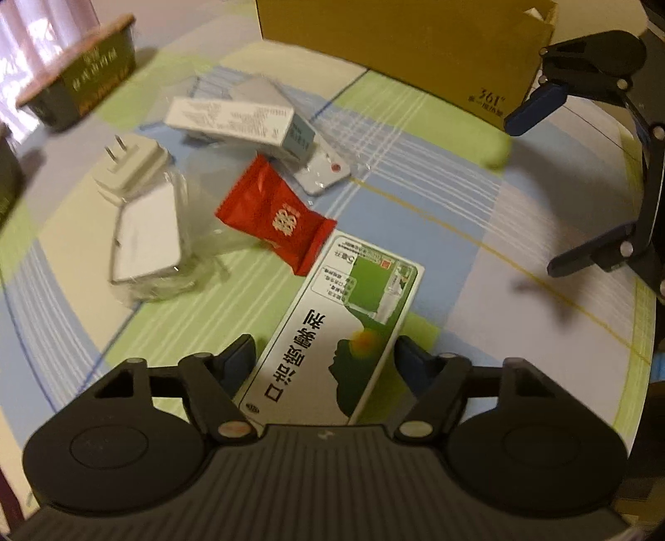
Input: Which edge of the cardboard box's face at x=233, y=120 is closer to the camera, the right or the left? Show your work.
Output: Normal (right, down, forward): [-0.29, -0.01, -0.96]
Result: Right.
